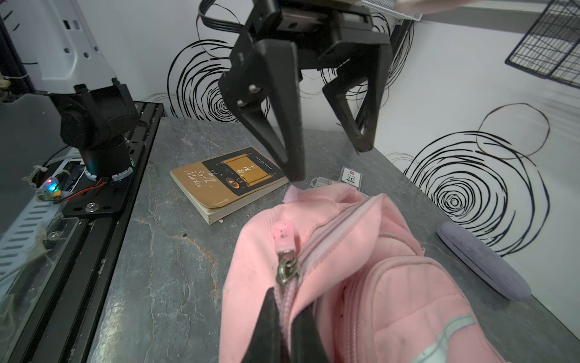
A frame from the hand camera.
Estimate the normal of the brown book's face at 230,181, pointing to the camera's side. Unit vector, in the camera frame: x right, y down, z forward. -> x=0.22, y=-0.79, z=-0.57
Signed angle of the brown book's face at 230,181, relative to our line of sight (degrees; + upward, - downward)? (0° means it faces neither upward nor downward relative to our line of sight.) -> 53
